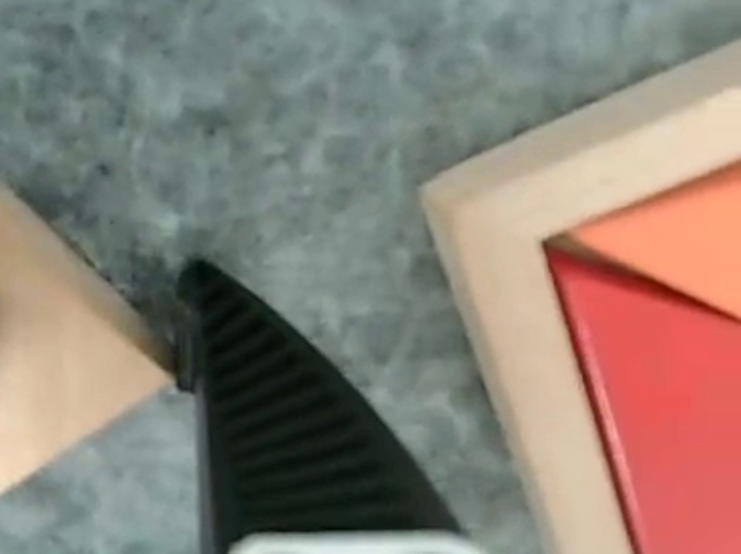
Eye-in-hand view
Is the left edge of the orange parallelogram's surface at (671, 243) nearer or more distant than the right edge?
Nearer
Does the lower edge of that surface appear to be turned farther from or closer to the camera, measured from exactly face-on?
Farther
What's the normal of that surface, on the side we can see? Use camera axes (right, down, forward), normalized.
(0.29, 0.52, -0.81)
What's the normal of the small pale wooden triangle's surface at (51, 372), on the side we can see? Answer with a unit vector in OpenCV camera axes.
(0.15, 0.44, -0.88)
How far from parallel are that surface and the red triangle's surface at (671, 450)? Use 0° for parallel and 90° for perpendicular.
12°
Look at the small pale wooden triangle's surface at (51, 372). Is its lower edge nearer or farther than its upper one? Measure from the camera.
Farther
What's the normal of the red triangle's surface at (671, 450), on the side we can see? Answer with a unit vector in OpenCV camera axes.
(0.32, 0.51, -0.80)
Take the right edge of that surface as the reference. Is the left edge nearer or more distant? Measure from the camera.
Nearer
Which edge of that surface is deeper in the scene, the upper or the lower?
Lower
